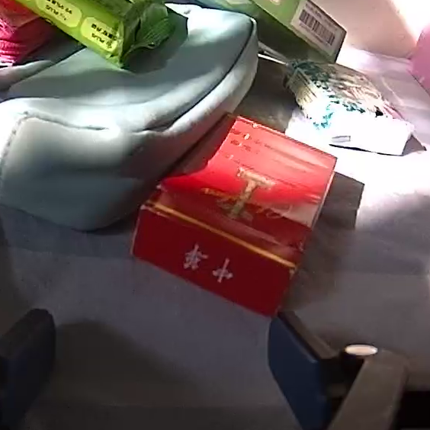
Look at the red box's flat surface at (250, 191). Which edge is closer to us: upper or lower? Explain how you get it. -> Normal (right, down, forward): (0.26, -0.76, -0.59)
Result: Lower
